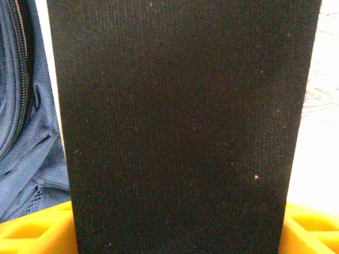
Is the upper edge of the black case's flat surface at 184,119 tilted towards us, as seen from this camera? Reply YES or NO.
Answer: YES
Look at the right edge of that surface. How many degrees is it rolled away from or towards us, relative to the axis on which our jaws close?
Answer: Towards by 1°.
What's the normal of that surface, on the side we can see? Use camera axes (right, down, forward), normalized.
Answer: (-0.02, 0.21, -0.98)
